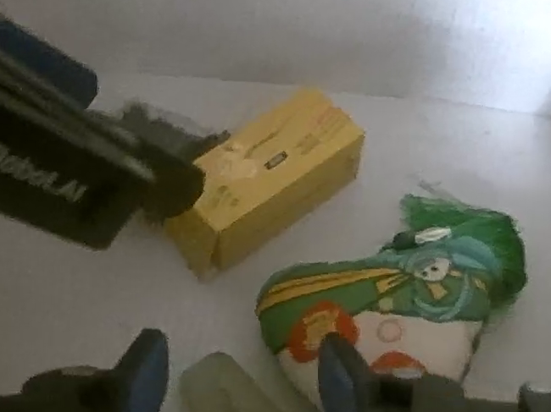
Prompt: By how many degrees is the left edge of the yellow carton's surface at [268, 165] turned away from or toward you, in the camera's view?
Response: 2° away

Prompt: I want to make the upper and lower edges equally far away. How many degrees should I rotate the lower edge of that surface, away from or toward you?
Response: turn it 34° away from me

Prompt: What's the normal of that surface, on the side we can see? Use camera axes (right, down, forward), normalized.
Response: x=-0.02, y=-0.51, z=-0.86

